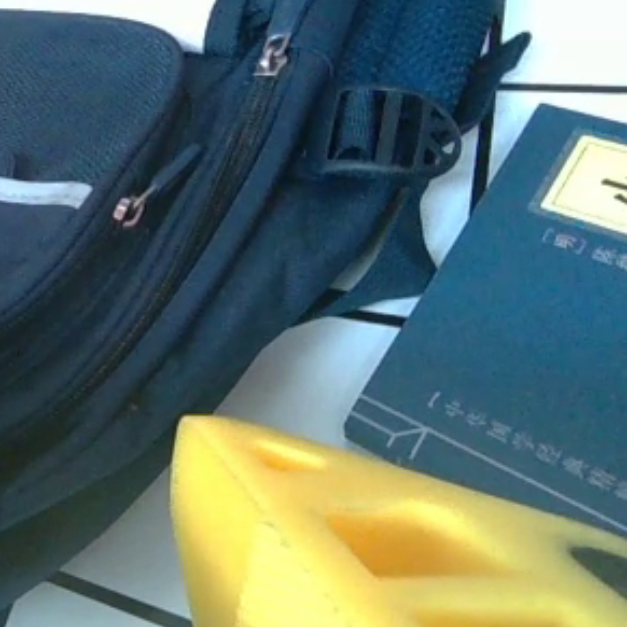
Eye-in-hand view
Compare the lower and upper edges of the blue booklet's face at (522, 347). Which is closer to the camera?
Lower.
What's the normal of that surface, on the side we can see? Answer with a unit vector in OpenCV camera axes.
[-0.07, -0.51, -0.86]
